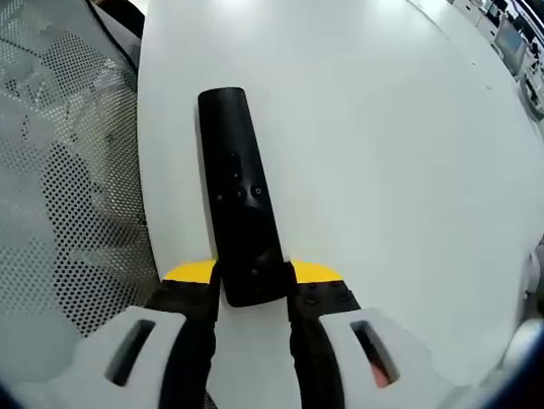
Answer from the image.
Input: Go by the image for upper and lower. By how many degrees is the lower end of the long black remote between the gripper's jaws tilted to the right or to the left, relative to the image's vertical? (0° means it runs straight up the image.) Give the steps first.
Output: Ends: lower (255, 304); upper (223, 87)
Result: to the right by 8°
